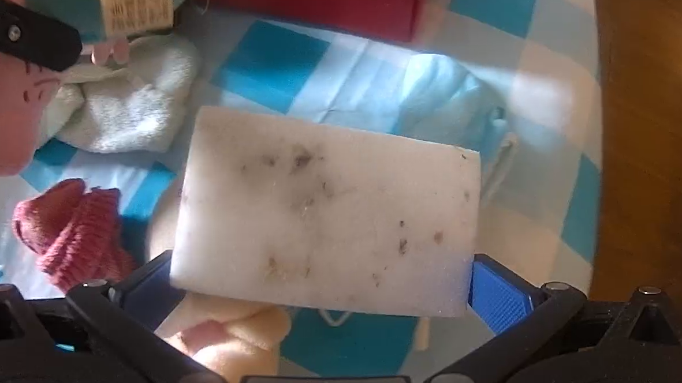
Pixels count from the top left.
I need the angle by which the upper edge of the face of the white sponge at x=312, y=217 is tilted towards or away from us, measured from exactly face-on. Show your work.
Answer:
Normal (right, down, forward): (0.21, -0.16, -0.96)
Result: 6 degrees away
